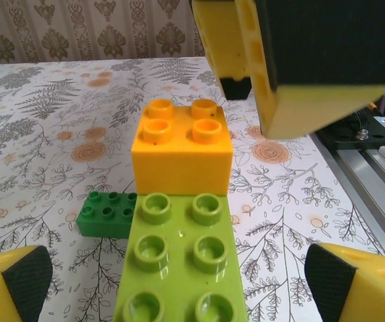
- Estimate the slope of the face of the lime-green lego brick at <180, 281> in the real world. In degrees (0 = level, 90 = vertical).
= 2 degrees
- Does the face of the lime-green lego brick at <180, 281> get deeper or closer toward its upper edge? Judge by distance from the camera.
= deeper
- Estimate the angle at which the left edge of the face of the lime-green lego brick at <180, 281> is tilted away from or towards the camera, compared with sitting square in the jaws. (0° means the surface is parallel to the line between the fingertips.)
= 0 degrees
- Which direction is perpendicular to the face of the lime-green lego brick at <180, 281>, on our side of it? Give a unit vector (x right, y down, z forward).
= (0.02, -0.77, -0.64)
